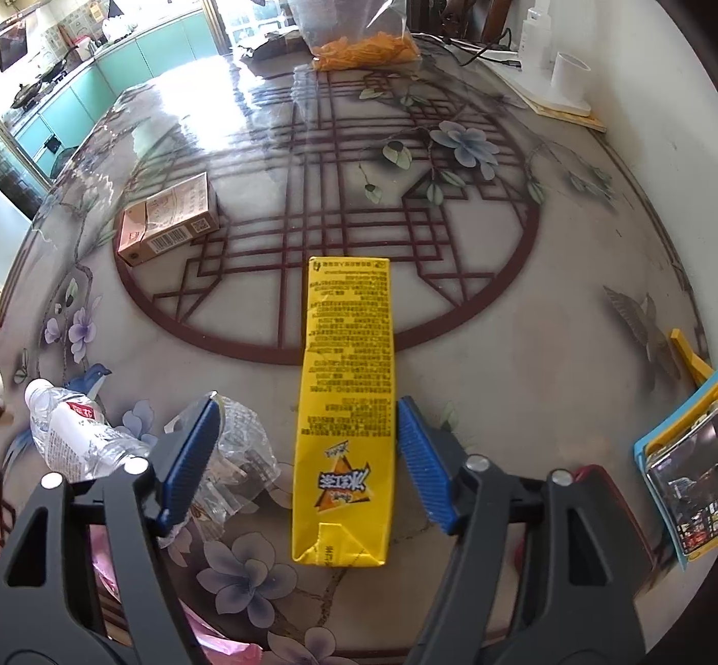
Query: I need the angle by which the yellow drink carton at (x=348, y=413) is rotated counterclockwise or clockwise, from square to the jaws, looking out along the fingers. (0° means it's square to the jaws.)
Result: 4° clockwise
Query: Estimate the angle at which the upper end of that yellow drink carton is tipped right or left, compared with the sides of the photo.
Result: 2° right
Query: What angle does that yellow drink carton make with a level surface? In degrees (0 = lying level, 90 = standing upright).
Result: 2°
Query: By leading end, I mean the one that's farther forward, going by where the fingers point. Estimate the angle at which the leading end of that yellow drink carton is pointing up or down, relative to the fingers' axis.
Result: 54° up
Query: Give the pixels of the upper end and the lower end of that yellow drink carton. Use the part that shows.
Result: (x=350, y=256) and (x=338, y=567)
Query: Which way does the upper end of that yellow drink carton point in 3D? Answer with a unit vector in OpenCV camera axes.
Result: [0.00, -0.94, 0.33]
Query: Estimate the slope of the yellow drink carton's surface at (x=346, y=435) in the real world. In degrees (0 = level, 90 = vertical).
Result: 2°
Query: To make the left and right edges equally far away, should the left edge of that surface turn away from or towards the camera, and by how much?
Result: turn it 2° towards the camera
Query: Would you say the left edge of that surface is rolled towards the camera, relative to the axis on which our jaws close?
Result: no
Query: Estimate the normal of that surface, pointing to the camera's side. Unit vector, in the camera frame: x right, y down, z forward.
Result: [0.00, -0.33, -0.94]
